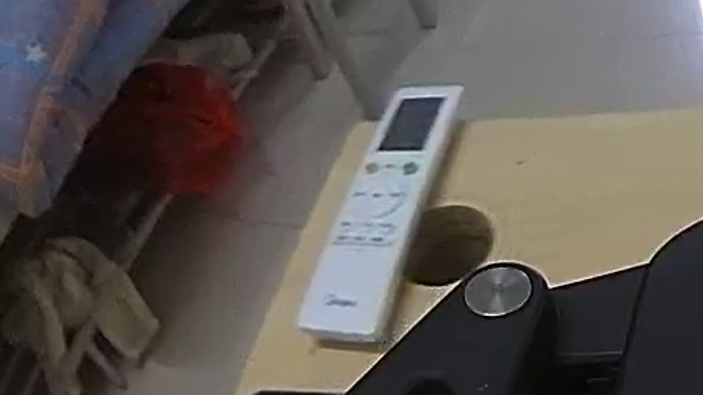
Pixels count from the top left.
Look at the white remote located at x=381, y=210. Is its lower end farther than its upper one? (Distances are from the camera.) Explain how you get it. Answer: Ends: lower x=332, y=347; upper x=439, y=75
Axis, upper to lower (right, down, forward): (-0.37, 0.71, -0.59)
Result: No.
